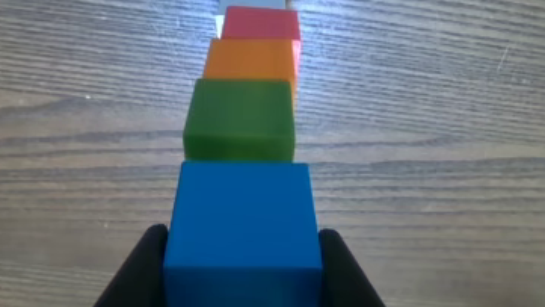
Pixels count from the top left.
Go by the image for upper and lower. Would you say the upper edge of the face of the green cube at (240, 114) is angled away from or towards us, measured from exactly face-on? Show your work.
Normal (right, down, forward): [-0.03, -0.70, -0.71]
Result: away from us
